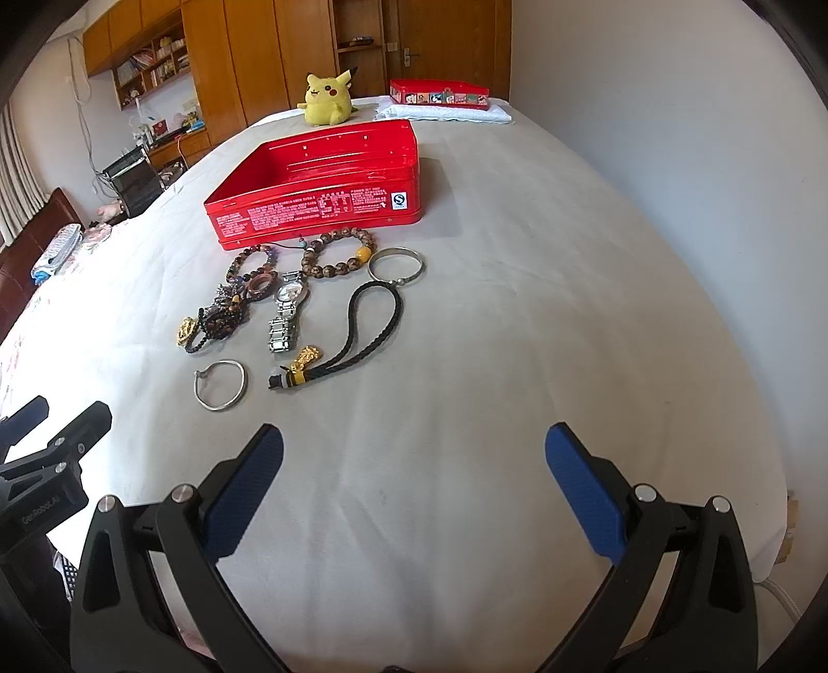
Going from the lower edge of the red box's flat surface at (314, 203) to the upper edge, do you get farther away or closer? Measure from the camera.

Closer.

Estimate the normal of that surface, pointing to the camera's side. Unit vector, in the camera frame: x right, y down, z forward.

x=0.06, y=0.76, z=-0.64

